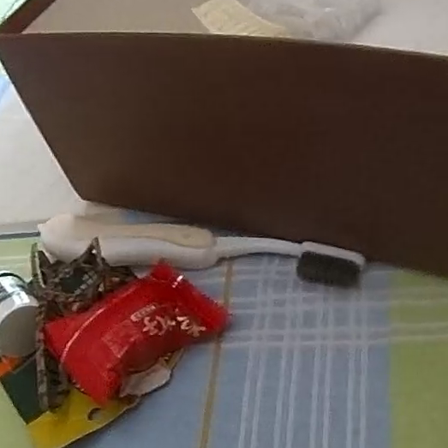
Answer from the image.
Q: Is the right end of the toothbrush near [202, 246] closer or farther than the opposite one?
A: Closer.
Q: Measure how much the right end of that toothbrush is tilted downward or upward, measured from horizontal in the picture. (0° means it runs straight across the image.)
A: Down by 5 degrees.
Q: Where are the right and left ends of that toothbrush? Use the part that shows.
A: [365, 262] and [39, 233]
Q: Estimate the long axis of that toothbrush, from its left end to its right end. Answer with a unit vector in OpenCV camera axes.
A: x=0.94, y=0.08, z=-0.33
